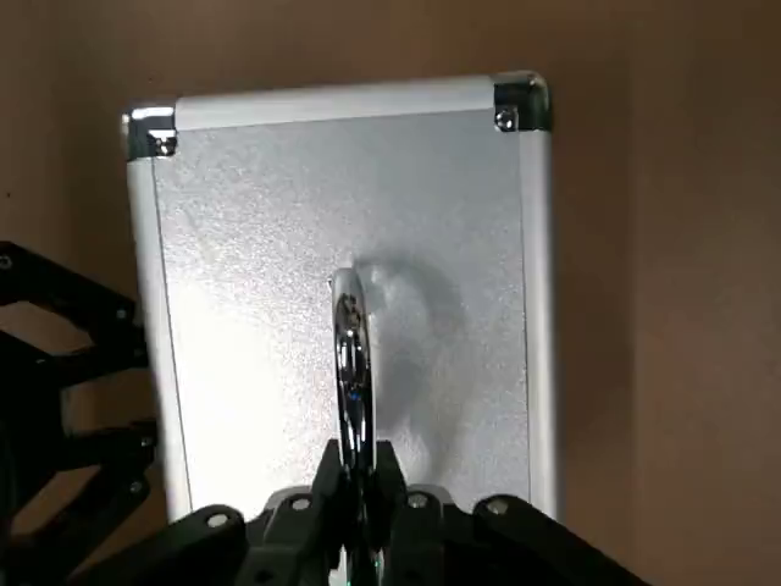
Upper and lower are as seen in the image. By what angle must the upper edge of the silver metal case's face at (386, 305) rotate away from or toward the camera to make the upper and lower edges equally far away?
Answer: turn it away from the camera by 8 deg
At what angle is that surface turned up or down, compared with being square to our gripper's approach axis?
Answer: 0 deg
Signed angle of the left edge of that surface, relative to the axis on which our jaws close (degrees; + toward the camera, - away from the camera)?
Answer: -3
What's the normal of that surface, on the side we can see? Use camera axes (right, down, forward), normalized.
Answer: [-0.05, 0.12, -0.99]
